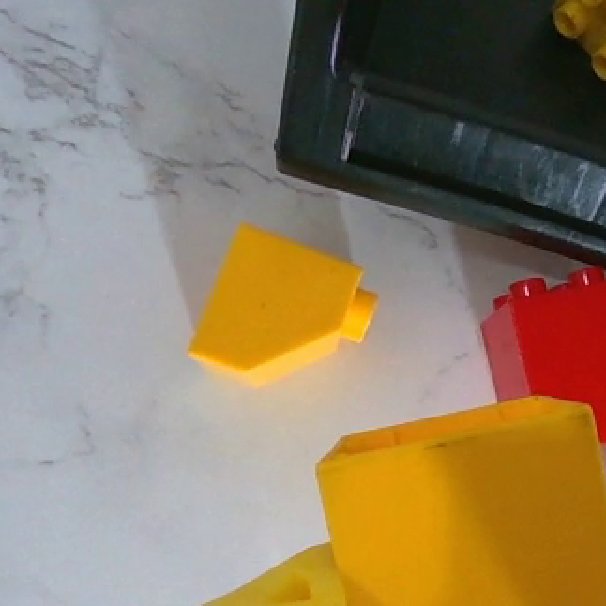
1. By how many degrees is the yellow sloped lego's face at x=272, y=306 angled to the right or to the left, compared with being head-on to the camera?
3 degrees left.
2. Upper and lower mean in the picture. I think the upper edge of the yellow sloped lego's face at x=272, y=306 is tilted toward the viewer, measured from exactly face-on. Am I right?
No.
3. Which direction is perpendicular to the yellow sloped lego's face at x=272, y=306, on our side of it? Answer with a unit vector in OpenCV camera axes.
(-0.02, -0.21, -0.98)
